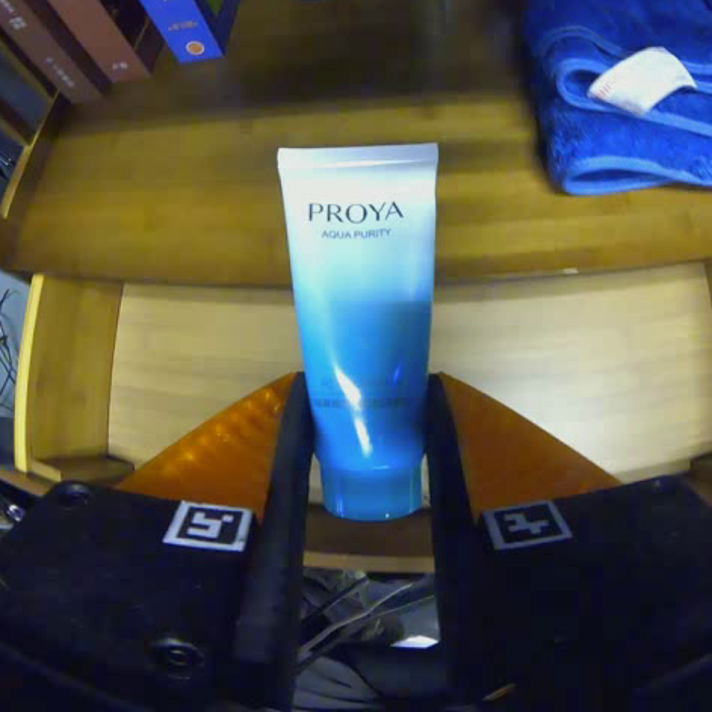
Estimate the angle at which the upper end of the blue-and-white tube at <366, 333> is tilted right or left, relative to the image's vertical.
left by 1 deg
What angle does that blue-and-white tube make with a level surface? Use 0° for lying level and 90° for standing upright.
36 deg
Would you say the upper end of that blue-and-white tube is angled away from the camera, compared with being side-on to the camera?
nope
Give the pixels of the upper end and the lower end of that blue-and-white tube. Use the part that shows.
<363, 143> and <370, 520>
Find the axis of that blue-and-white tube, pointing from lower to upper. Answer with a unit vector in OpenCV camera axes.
x=-0.02, y=-0.86, z=-0.51
